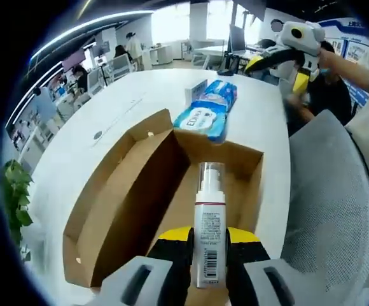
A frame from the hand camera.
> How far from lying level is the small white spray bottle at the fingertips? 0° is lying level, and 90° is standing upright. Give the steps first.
Ends: lower (209,288); upper (210,162)
Axis, upper to lower (right, down, forward): x=-0.11, y=0.84, z=-0.53
Up: x=-0.12, y=-0.63, z=-0.76
Result: 6°
